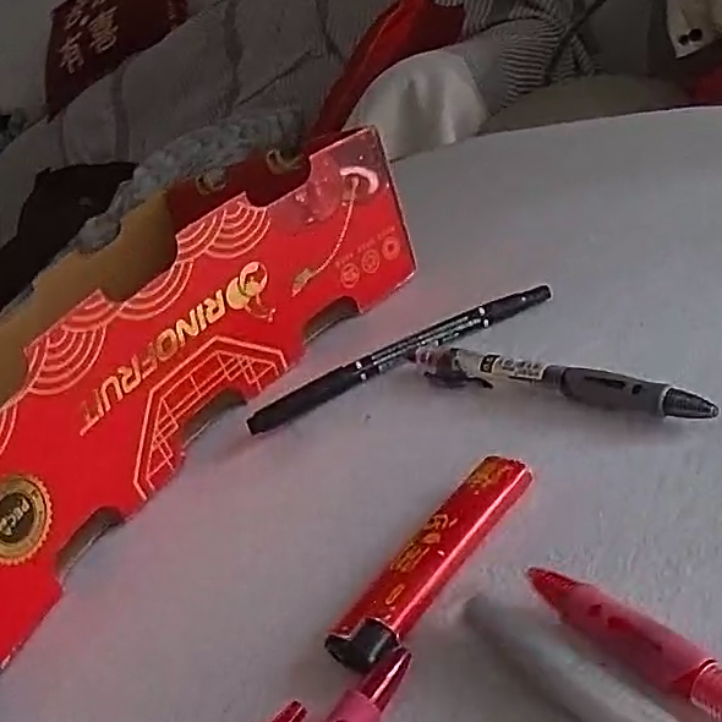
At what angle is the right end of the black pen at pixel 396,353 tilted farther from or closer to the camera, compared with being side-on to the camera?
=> farther by 6 degrees
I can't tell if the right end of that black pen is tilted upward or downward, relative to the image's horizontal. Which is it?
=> up
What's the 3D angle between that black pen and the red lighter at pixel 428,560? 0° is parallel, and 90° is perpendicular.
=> 32 degrees
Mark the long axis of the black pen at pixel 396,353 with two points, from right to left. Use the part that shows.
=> 550,289 and 248,428
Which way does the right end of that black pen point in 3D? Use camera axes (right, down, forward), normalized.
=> [0.91, -0.40, 0.05]
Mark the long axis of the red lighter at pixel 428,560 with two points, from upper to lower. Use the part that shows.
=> 519,459 and 342,665
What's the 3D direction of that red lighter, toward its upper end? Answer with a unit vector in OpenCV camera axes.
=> [0.67, -0.52, 0.53]
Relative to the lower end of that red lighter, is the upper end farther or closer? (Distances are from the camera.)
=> farther
